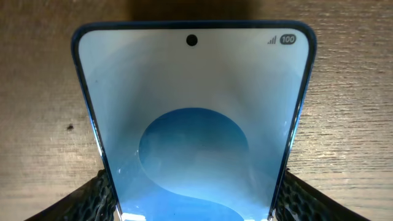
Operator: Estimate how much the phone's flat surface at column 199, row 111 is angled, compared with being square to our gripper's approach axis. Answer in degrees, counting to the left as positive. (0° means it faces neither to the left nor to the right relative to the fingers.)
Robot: 1
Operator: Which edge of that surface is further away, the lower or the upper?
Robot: lower
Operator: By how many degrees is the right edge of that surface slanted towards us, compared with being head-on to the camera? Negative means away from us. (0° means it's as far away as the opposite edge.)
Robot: 1
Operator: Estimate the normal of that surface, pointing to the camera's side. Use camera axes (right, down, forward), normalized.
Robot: (-0.03, 0.43, -0.90)
